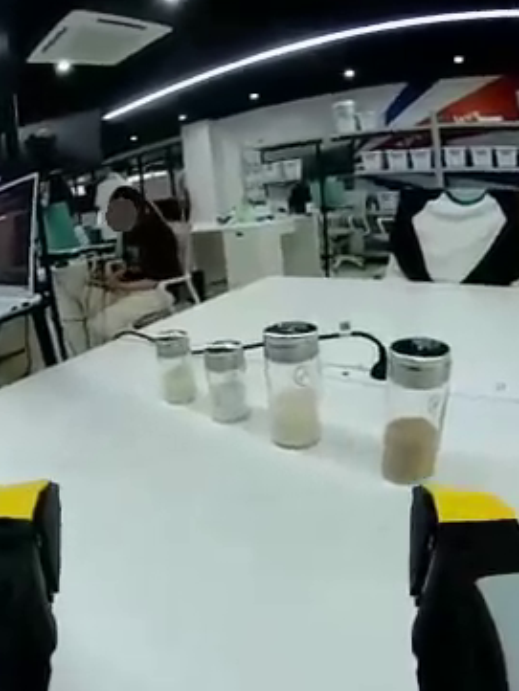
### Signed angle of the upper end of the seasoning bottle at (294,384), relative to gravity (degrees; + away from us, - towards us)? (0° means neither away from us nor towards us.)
2

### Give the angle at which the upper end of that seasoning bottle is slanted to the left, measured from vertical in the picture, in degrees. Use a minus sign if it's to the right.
3

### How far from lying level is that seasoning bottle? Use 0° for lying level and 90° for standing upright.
88 deg.

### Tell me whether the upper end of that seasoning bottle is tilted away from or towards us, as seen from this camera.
Towards.

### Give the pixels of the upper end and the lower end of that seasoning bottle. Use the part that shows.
(290,322) and (296,447)

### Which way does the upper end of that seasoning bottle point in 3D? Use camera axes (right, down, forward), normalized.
(-0.08, -0.94, -0.32)

